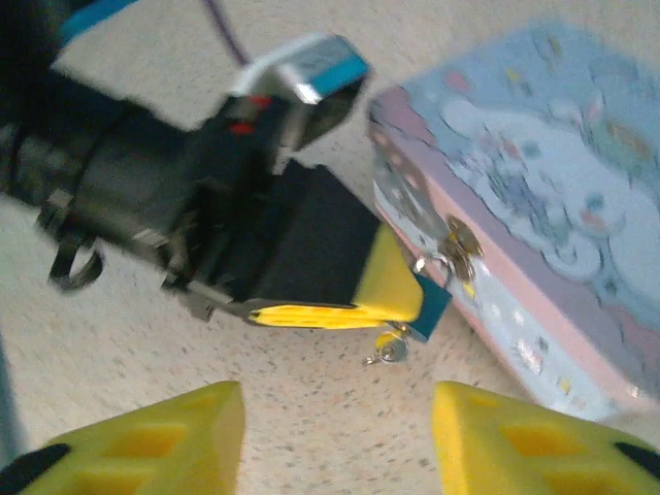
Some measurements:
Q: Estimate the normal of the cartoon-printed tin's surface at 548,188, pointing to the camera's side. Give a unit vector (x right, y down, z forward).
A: [-0.14, -0.50, -0.85]
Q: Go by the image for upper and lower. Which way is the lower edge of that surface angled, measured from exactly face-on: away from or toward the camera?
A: toward
